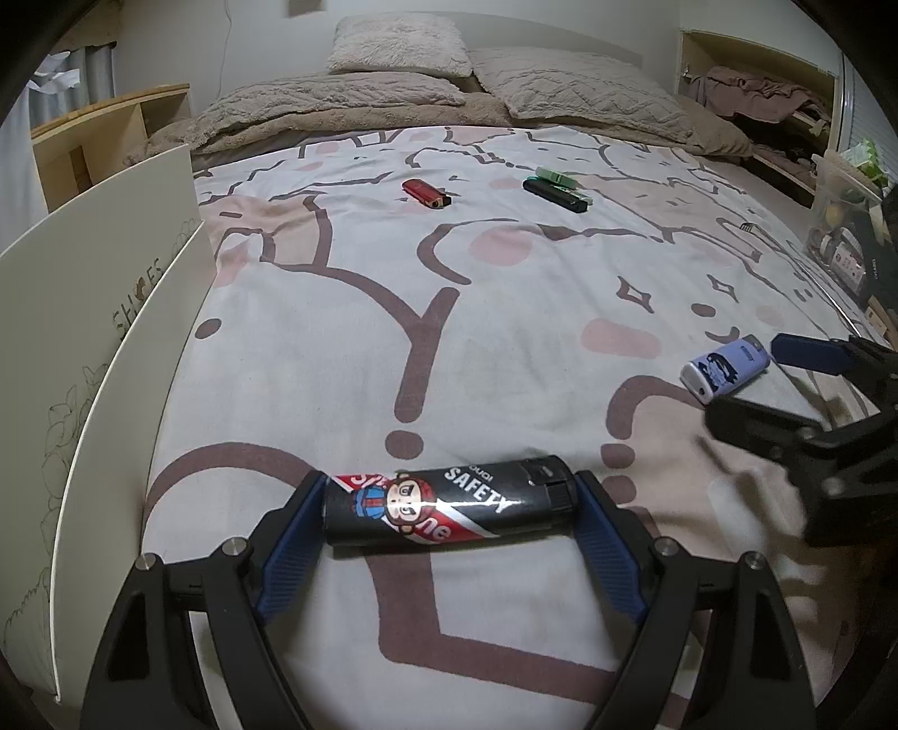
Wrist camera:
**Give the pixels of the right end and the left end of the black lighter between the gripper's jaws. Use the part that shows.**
<575, 491> and <323, 512>

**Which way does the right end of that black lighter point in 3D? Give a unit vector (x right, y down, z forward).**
x=1.00, y=-0.07, z=0.06

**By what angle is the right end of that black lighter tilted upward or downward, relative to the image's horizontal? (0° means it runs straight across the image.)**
upward by 5°

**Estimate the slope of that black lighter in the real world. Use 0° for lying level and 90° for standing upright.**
1°

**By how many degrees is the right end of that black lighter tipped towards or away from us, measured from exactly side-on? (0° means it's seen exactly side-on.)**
away from us by 2°

